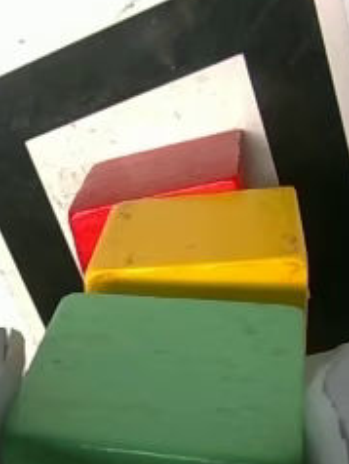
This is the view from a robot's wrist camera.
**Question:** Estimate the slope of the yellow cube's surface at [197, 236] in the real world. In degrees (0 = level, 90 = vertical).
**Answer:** 86 degrees.

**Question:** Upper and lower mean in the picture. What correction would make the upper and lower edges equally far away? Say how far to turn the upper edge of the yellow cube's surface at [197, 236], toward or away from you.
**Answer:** Turn it 65 degrees toward me.

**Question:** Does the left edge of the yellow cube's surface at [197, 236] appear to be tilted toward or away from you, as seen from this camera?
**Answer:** Away.

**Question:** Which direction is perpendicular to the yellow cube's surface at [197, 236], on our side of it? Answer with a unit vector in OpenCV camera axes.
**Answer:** x=-0.09, y=-0.91, z=-0.41

